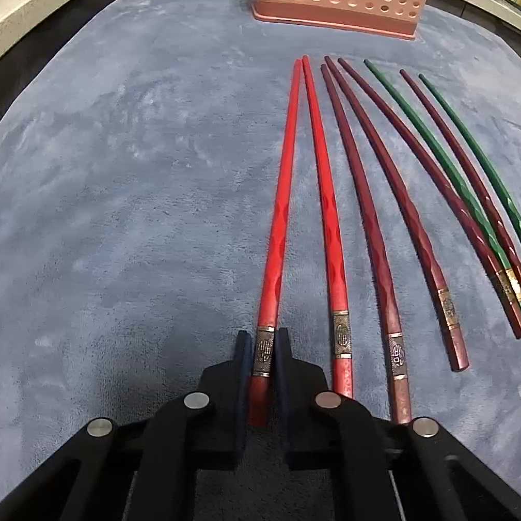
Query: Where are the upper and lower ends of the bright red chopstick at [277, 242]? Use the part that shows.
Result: [298, 59] and [253, 425]
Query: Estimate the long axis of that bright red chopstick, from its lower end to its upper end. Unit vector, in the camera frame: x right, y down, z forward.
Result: [0.13, -0.90, 0.42]
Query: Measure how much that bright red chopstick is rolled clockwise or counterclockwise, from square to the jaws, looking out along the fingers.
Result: Clockwise by 10°
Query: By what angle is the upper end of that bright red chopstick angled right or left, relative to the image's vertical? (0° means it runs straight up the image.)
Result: Right by 7°
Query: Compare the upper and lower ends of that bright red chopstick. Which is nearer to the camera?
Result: The lower end
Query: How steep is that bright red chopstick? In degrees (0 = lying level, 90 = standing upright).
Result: 0°
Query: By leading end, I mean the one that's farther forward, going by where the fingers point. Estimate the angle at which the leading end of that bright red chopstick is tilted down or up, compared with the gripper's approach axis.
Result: Up by 49°
